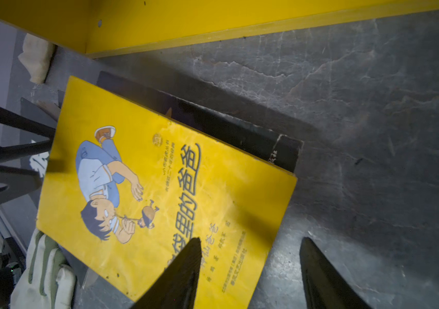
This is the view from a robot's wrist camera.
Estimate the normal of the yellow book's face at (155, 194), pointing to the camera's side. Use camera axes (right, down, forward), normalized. x=-0.43, y=0.06, z=-0.90
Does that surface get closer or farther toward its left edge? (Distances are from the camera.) farther
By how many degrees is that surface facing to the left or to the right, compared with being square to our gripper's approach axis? to the left by 18°
